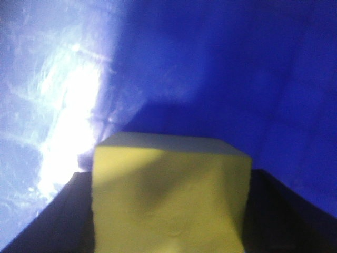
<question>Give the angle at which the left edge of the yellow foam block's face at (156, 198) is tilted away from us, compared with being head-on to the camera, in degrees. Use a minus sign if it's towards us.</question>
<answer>0</answer>
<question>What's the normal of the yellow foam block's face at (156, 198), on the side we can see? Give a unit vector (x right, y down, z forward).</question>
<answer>x=0.05, y=0.04, z=-1.00</answer>
